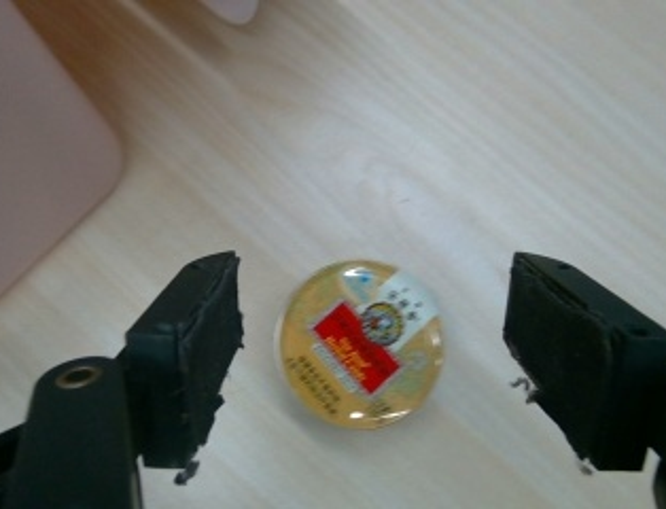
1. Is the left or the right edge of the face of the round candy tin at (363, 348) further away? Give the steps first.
Normal (right, down, forward): (0.10, -0.17, -0.98)
Result: right
